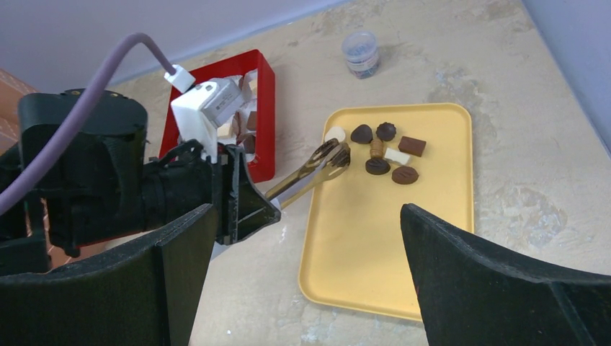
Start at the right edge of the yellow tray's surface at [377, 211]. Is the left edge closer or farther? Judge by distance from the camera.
Farther

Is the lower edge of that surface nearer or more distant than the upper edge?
Nearer

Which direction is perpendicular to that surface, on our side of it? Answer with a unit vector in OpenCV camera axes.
x=-0.35, y=-0.41, z=-0.84

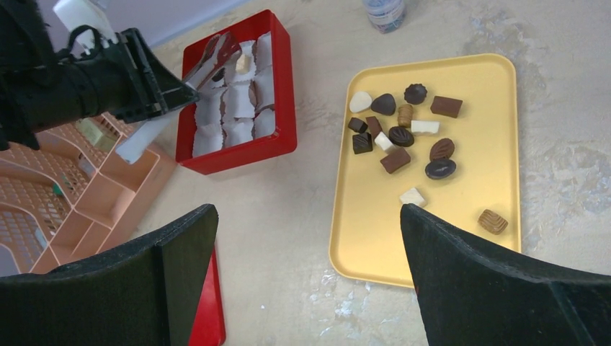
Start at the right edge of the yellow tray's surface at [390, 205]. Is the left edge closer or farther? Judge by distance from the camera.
Farther

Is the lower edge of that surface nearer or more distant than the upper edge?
Nearer

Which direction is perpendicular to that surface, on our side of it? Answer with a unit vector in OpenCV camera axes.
x=-0.43, y=-0.28, z=-0.86

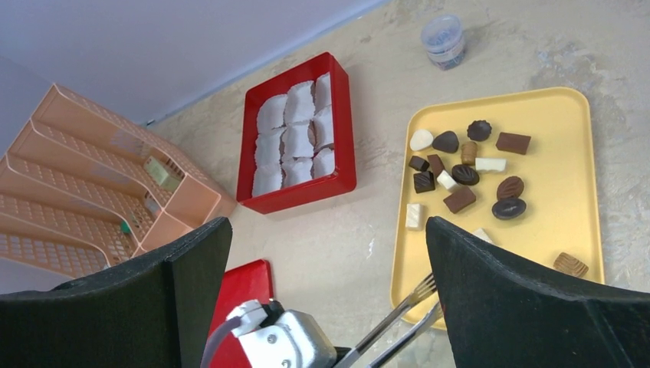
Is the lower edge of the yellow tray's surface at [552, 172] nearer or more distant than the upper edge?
Nearer

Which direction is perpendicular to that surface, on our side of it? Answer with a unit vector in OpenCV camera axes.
x=-0.52, y=-0.35, z=-0.78

